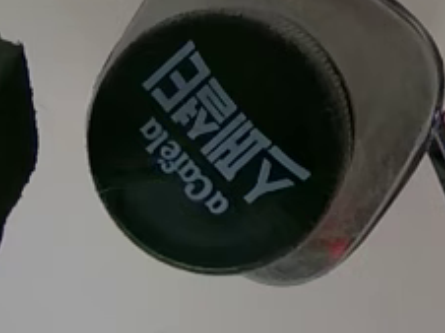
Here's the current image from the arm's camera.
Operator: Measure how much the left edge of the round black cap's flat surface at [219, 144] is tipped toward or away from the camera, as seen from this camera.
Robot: 11° away from the camera
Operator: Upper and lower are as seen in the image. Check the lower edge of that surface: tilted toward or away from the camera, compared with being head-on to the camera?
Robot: Away from the camera
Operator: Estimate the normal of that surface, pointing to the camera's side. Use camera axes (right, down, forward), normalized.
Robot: [-0.19, 0.22, -0.96]
